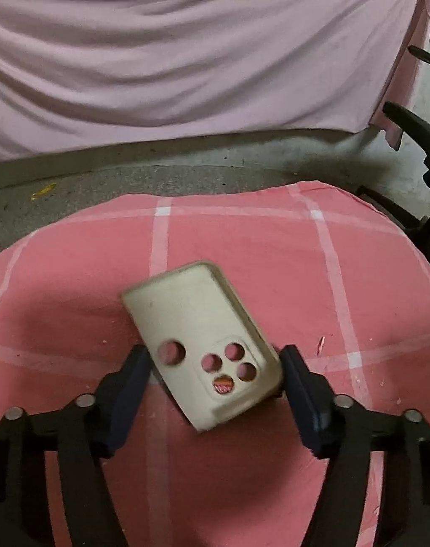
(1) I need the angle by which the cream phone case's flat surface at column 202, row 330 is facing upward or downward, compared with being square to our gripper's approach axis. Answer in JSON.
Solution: {"direction": "up", "degrees": 44}
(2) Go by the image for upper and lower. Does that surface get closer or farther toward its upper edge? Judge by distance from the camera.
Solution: farther
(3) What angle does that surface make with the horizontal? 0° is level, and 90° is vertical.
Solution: 3 degrees
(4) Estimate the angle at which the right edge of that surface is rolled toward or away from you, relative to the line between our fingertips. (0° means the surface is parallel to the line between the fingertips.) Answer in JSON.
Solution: {"direction": "away", "degrees": 2}
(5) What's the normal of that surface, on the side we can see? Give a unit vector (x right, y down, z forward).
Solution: [0.06, -0.52, -0.85]
